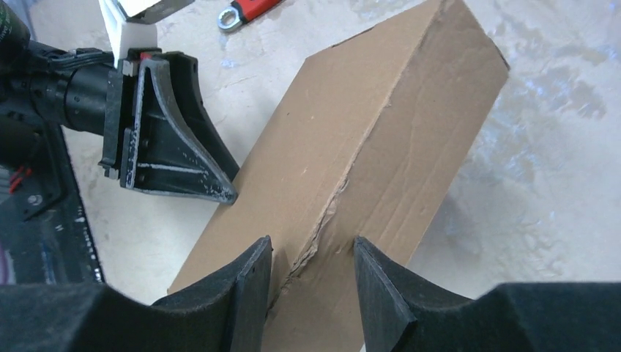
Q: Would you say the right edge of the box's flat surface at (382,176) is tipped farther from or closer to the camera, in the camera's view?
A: farther from the camera
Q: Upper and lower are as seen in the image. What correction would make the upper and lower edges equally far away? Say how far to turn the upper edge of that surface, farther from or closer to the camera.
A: turn it 10° farther from the camera
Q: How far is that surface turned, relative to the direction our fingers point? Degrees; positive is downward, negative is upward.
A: -37
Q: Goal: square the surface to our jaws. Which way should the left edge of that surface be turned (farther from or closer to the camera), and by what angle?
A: turn it 22° farther from the camera
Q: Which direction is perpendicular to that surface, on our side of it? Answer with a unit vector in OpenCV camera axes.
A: (0.36, 0.14, -0.92)
